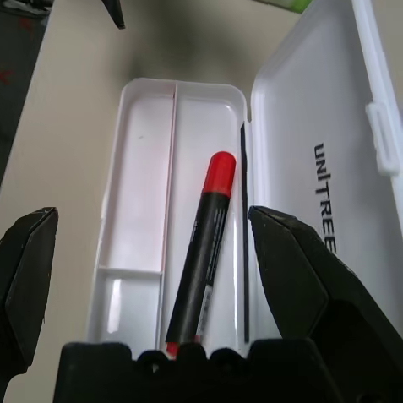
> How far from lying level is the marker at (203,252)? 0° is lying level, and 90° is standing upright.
1 deg
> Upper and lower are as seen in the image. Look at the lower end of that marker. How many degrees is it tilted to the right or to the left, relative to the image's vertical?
left by 13 deg
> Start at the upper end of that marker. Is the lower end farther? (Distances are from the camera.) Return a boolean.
false
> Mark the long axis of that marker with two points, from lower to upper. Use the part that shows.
(179,358) and (226,152)
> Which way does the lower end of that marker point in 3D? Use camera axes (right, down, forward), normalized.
x=-0.21, y=0.89, z=-0.40
